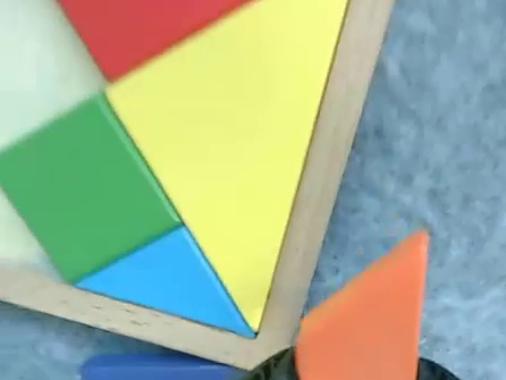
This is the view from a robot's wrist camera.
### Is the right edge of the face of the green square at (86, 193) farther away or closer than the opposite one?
Closer.

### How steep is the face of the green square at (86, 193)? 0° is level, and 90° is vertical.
2°.

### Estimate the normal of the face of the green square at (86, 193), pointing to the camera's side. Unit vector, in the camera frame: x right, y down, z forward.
[-0.23, 0.12, -0.97]

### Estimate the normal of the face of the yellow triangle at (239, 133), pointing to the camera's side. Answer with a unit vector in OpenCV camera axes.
[-0.21, 0.14, -0.97]

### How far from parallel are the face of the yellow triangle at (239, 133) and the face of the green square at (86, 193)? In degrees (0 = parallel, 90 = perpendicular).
2°.

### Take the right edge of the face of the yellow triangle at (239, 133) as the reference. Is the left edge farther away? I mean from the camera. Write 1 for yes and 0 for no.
1

